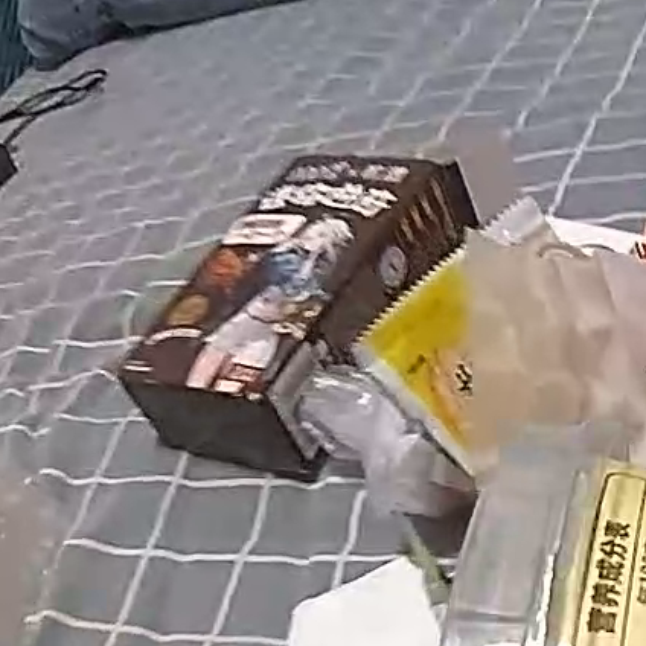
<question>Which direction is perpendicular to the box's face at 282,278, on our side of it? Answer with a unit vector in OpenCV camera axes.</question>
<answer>(-0.36, -0.73, -0.58)</answer>
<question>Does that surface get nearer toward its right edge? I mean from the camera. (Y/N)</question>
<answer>Y</answer>
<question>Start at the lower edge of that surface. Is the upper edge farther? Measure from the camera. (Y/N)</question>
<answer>Y</answer>
